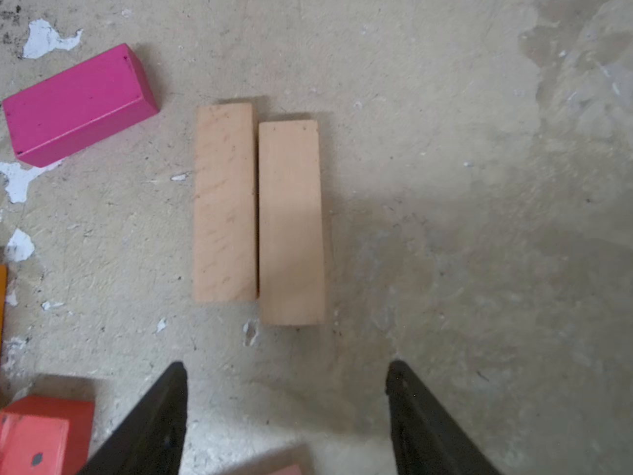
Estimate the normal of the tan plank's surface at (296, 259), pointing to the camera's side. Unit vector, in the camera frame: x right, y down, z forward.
(-0.01, -0.10, -0.99)
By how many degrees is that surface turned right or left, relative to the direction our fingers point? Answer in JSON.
{"direction": "left", "degrees": 8}
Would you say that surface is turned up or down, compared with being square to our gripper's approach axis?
Up
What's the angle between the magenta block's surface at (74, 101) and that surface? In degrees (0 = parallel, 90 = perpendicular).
4°
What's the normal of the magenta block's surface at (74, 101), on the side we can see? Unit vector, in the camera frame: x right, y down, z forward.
(0.04, -0.06, -1.00)
